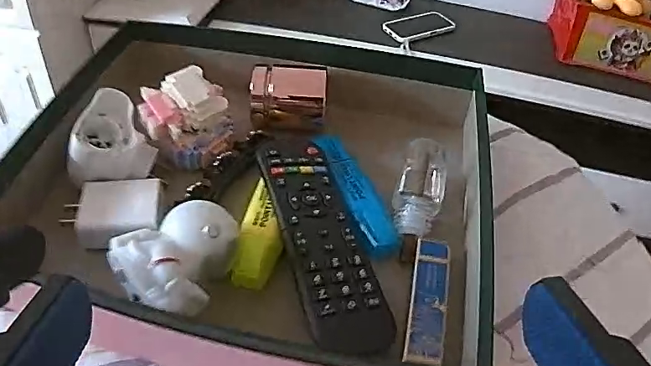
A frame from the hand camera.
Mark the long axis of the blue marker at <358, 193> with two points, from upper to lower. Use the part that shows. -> <324, 132> and <392, 255>
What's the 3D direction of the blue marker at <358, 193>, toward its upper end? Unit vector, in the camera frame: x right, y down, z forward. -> x=-0.34, y=-0.68, z=0.65
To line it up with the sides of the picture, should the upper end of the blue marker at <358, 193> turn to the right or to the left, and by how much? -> turn it to the right by 29 degrees
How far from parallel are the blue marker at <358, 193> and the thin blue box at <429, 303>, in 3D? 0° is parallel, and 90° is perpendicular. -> 32 degrees
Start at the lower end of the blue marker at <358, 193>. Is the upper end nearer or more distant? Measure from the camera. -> more distant
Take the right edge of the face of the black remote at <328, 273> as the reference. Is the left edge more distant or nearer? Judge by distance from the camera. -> nearer
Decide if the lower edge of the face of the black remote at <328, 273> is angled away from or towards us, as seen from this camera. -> towards us
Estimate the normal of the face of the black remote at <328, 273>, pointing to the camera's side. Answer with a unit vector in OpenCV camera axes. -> x=0.19, y=-0.69, z=-0.70
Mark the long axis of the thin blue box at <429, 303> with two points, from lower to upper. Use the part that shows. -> <422, 365> and <434, 240>
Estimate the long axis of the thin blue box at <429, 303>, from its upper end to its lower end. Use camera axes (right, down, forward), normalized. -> x=-0.20, y=0.69, z=-0.70
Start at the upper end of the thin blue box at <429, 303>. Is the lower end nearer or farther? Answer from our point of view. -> nearer
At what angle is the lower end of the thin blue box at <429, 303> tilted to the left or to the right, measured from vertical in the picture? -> to the left by 6 degrees
